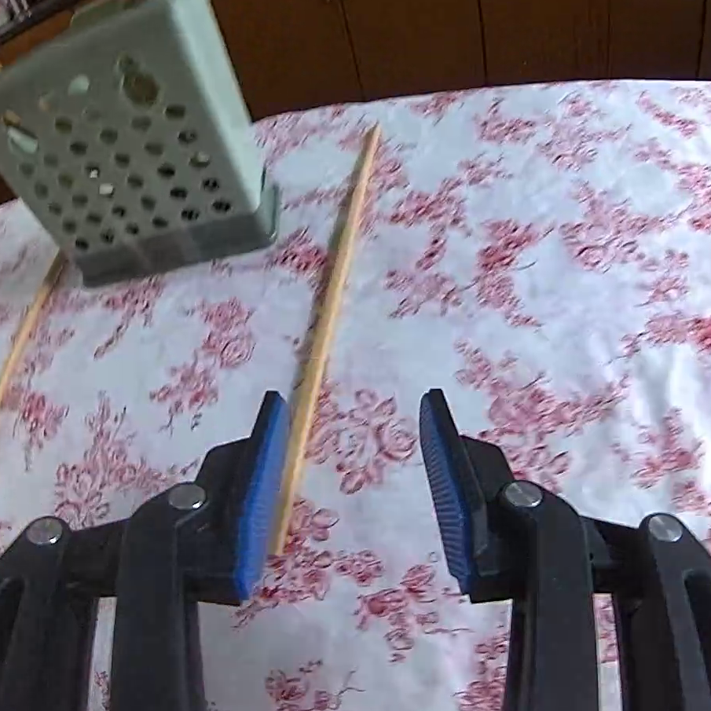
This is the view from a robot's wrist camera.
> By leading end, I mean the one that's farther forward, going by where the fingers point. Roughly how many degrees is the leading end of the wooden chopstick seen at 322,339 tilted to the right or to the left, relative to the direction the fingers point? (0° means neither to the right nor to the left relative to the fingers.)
To the right by 12 degrees
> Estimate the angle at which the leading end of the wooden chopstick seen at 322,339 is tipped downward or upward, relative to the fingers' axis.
Upward by 36 degrees
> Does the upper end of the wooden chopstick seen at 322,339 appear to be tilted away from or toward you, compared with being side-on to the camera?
Away from me
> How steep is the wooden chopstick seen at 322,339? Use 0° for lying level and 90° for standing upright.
1 degree
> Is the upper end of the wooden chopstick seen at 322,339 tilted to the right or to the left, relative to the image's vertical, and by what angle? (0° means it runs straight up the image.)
To the right by 14 degrees
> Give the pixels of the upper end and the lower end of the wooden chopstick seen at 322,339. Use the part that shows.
376,125 and 271,552
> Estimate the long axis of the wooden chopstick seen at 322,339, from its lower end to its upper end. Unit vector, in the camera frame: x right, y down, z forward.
(0.16, -0.84, 0.52)
